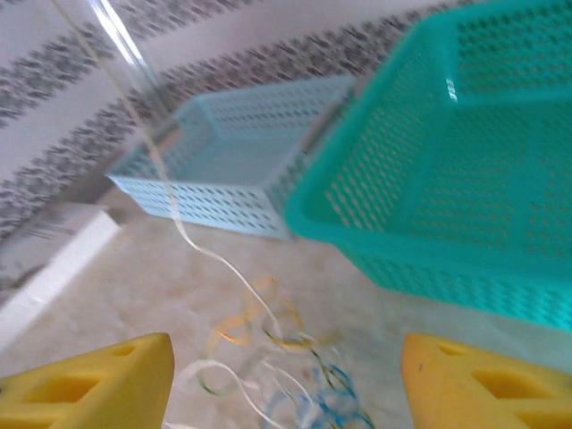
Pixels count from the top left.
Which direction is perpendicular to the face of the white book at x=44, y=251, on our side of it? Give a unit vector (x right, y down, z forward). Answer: [-0.35, -0.71, -0.61]
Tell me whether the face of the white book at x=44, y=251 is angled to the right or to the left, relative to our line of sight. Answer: left
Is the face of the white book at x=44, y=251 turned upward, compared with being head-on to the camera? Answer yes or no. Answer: yes
